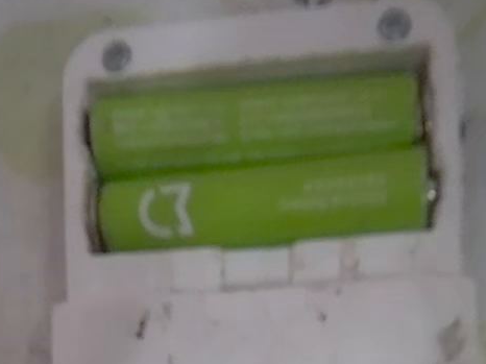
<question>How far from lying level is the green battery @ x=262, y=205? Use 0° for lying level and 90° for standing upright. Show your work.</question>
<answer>Ends: right x=429, y=187; left x=97, y=222
Axis, left to right (right, down, forward): (0.99, -0.10, -0.14)
Up: (-0.10, -0.42, -0.90)
Result: 4 degrees</answer>
